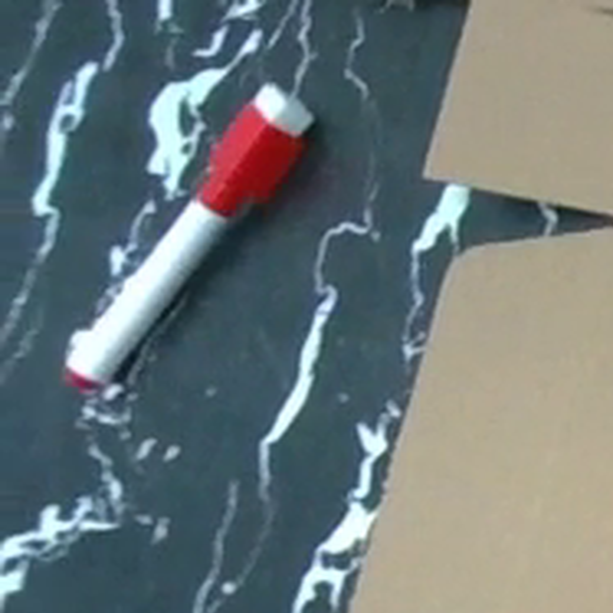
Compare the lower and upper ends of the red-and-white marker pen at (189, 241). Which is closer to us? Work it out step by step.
Ends: upper (298, 99); lower (76, 386)
Axis, lower to upper (right, down, forward): x=0.54, y=-0.77, z=-0.34
Result: The upper end.
